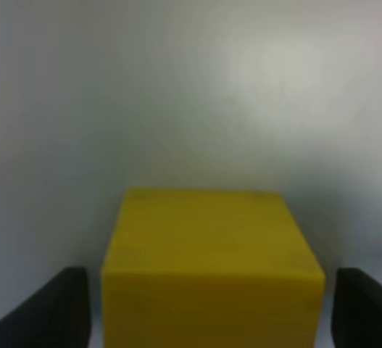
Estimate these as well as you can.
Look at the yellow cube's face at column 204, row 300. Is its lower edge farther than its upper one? Yes
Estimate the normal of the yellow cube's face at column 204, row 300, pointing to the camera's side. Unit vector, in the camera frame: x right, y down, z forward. [0.00, 0.34, -0.94]
